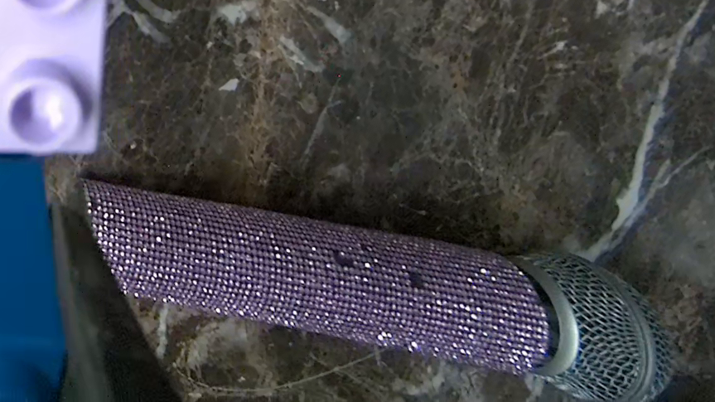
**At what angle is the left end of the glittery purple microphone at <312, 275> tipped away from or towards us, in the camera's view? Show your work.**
Ends: left <82, 226>; right <672, 354>
Axis, right to left (right, down, forward): (-0.80, -0.07, -0.59)
Result: 37 deg towards

